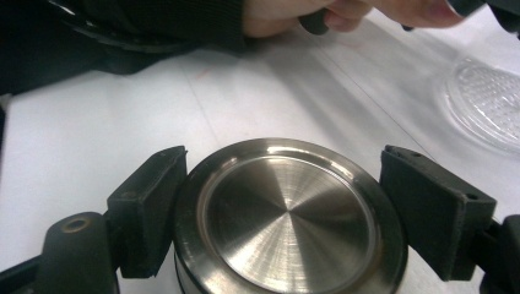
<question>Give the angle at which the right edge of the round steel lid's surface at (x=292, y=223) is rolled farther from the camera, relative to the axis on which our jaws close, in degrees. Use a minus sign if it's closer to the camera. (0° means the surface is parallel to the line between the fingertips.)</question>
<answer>2</answer>
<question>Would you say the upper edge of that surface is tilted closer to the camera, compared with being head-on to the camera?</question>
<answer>no</answer>
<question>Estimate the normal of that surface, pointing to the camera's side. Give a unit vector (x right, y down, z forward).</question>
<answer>[0.05, -0.69, -0.72]</answer>
